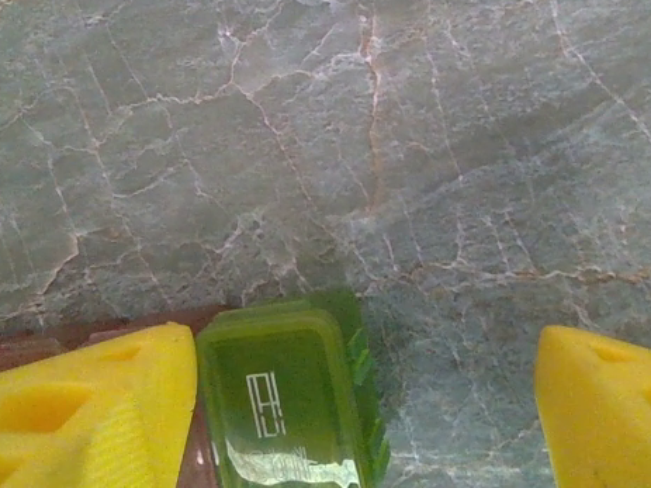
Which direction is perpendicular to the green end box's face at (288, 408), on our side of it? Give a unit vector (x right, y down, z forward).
[-0.22, 0.24, -0.95]
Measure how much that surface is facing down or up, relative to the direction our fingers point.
22° up
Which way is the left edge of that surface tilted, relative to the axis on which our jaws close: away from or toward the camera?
Away
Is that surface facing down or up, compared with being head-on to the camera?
Down
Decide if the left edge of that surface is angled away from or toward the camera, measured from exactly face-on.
Away
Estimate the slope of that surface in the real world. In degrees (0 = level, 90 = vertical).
6°
